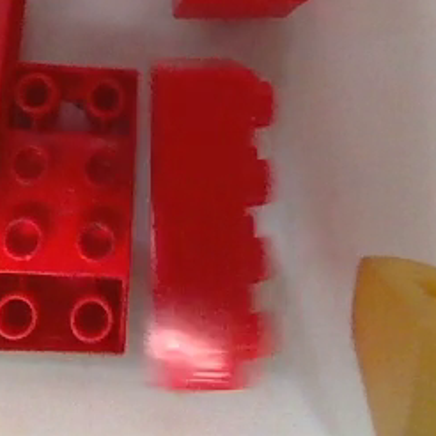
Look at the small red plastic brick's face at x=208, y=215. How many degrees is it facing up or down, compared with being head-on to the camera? 0°
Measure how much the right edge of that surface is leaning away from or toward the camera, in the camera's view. 10° away
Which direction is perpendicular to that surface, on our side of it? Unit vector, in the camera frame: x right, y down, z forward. (0.19, 0.00, -0.98)
